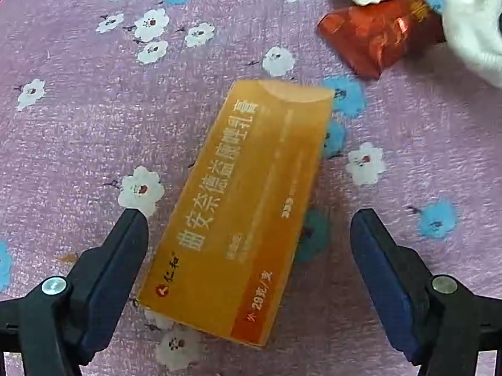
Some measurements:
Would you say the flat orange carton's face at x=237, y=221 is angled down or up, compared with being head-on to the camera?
up
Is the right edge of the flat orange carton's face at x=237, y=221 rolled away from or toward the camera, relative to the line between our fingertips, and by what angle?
6° toward the camera
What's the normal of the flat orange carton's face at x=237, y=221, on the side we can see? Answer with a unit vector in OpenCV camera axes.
x=-0.09, y=-0.42, z=-0.90
